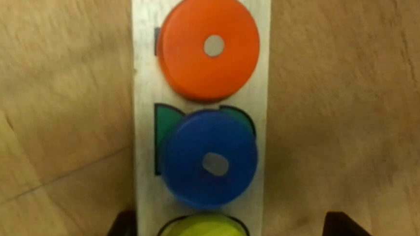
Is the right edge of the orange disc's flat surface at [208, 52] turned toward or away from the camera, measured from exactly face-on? Away.
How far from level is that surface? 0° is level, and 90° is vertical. 2°.
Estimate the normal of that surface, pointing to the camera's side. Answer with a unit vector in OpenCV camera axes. (0.28, 0.08, -0.96)
